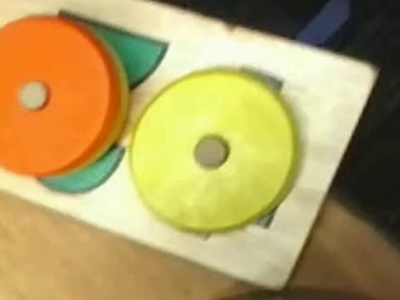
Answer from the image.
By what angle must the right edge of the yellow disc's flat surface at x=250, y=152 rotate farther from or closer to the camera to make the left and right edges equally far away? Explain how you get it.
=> Normal (right, down, forward): [-0.14, 0.02, -0.99]
Result: turn it 6 degrees farther from the camera
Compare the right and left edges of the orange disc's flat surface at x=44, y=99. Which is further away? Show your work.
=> Normal (right, down, forward): [-0.14, 0.03, -0.99]
Result: left
